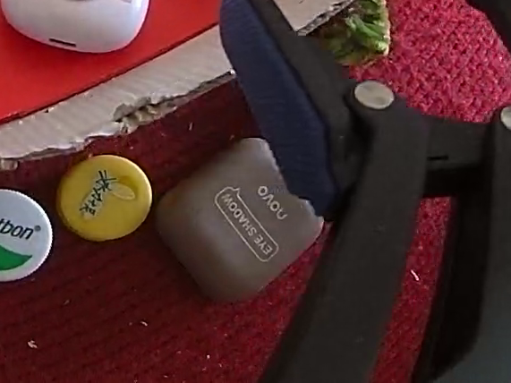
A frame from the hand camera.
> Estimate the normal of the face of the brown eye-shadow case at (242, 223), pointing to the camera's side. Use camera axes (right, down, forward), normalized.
[0.41, -0.12, -0.91]
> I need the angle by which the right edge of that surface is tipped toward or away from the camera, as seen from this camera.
23 degrees away
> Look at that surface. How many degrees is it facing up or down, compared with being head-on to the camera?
4 degrees up
